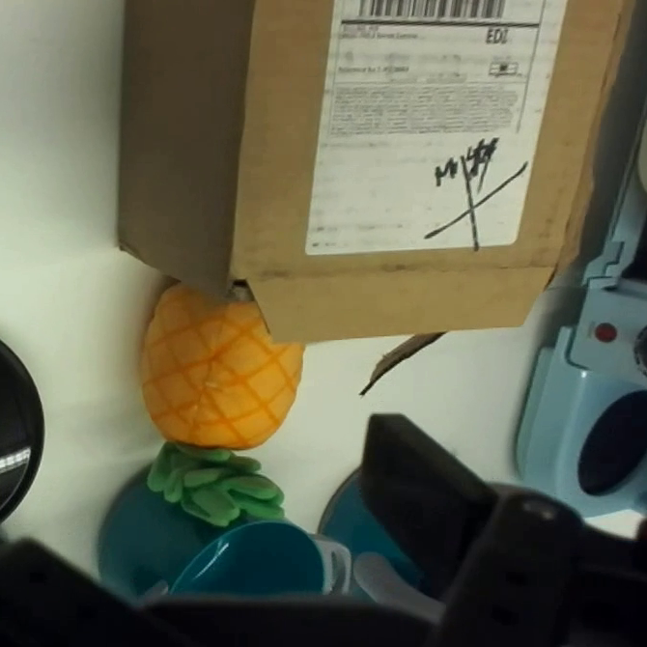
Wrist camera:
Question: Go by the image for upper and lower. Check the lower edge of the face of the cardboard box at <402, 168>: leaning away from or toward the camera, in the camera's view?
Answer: away

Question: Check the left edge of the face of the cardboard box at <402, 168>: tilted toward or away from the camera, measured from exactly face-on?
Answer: toward

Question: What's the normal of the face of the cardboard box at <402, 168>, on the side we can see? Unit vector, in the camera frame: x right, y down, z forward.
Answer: x=0.57, y=0.29, z=-0.77

